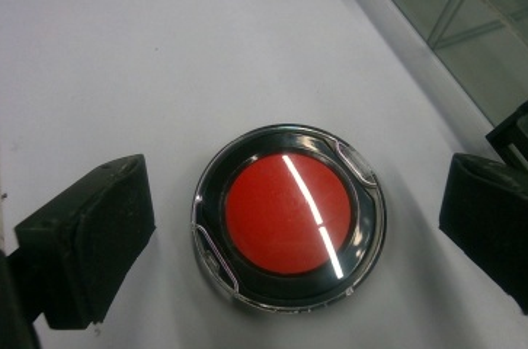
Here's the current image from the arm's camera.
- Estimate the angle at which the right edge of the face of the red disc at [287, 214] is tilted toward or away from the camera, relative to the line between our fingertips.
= 0°
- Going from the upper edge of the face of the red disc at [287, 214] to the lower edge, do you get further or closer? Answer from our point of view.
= closer
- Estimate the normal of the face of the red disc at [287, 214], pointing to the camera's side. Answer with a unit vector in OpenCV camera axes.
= x=-0.02, y=-0.36, z=-0.93
